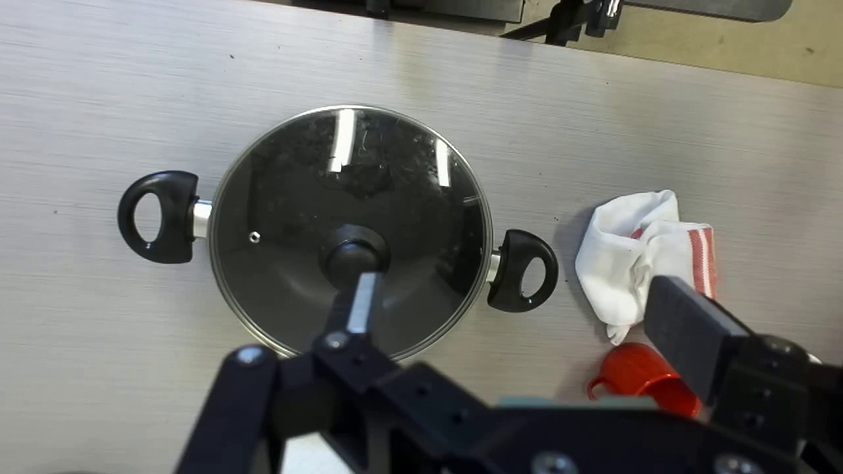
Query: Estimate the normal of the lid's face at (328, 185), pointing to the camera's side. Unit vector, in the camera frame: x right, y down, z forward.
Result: x=0.00, y=0.27, z=-0.96
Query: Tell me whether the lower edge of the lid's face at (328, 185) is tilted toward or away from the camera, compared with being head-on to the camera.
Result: Away from the camera.
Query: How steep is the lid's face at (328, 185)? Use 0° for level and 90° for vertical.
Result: 7°.
